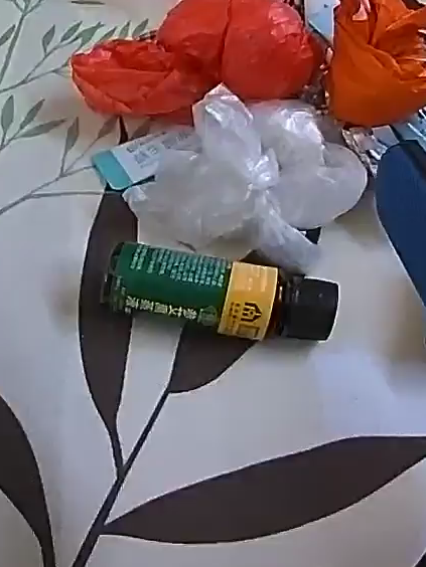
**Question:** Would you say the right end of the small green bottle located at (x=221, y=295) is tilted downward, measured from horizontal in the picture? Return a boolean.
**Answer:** true

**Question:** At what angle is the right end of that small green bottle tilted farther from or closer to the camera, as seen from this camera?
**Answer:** 4° farther

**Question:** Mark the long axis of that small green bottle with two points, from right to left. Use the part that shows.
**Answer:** (x=334, y=318) and (x=108, y=266)

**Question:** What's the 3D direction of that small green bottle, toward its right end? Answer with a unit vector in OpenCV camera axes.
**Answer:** [0.97, 0.25, 0.05]

